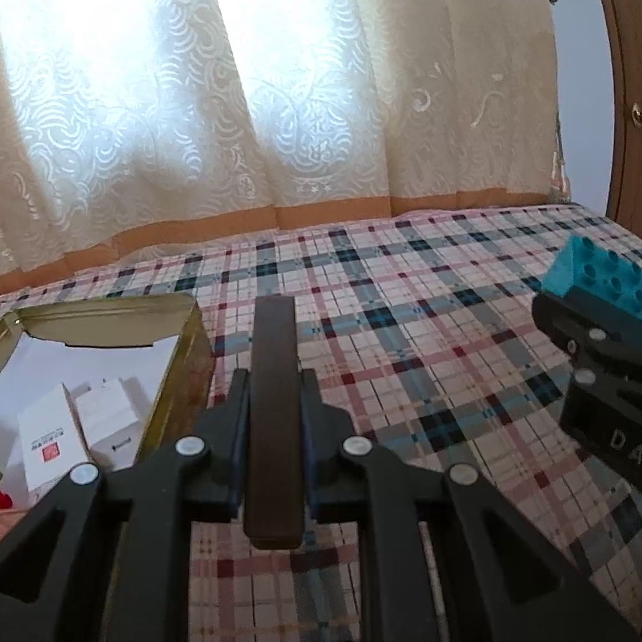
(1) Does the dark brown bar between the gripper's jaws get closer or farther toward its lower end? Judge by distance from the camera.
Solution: closer
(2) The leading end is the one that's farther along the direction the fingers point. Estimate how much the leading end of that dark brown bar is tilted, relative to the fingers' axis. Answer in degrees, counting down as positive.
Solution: -23
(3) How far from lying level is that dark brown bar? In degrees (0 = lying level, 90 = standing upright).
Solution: 6°
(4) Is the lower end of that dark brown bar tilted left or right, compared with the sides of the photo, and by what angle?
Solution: left by 1°
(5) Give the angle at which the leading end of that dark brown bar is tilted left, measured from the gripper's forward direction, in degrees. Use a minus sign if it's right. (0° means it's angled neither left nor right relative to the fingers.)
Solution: -2
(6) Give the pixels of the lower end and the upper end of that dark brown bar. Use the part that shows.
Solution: (x=272, y=549) and (x=277, y=295)
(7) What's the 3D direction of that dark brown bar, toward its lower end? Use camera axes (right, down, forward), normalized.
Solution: x=0.09, y=0.69, z=-0.72
